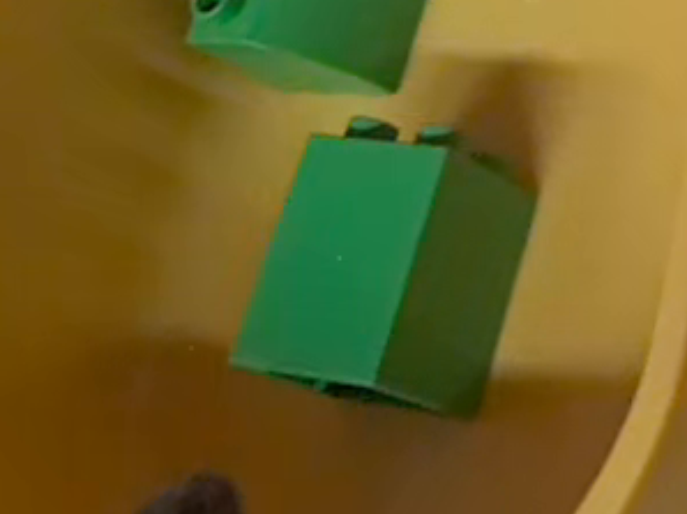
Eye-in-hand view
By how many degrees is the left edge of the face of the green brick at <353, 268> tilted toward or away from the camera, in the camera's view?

Away from the camera by 37 degrees

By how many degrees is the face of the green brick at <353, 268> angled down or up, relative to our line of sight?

Up by 19 degrees

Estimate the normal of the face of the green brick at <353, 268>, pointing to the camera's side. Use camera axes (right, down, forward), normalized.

(-0.58, -0.27, -0.76)

